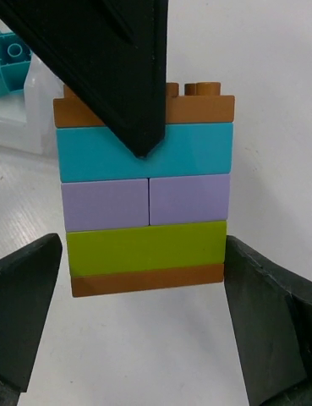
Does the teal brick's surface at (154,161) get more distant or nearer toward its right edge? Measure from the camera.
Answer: more distant
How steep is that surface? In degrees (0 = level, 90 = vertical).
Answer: 28°
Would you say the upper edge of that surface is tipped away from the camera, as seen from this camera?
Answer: no
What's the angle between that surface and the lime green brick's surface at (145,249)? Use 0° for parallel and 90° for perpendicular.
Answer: 2°
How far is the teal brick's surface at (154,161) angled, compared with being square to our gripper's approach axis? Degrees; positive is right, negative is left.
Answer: 12
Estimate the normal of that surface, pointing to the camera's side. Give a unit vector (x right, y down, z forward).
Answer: x=0.18, y=0.31, z=-0.93
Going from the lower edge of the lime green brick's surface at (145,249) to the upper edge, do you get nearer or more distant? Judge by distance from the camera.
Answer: nearer
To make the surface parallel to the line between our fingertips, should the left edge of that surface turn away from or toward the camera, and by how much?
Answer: turn it away from the camera by 10°
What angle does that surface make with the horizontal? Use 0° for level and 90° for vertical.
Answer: 30°
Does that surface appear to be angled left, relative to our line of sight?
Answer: no
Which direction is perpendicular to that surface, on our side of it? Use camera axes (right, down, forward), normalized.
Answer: x=0.18, y=0.35, z=-0.92
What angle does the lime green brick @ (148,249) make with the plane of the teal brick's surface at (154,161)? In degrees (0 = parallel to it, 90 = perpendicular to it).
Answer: 0°
